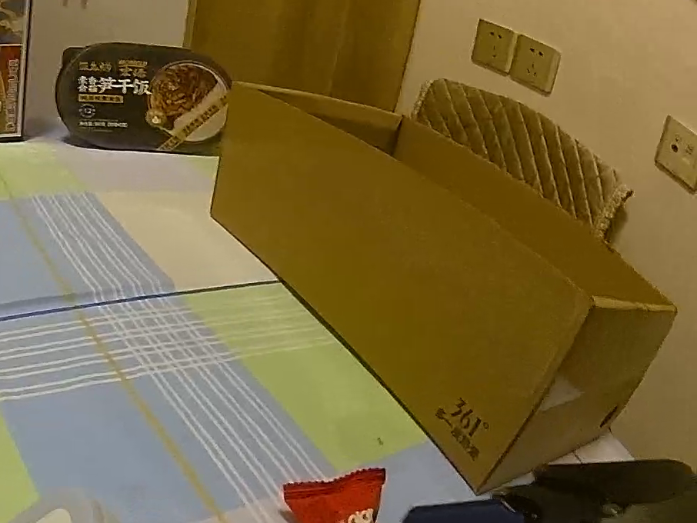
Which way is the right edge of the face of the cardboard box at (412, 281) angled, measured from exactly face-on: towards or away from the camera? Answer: towards
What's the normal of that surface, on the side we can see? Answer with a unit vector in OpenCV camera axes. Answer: (-0.73, 0.05, -0.68)
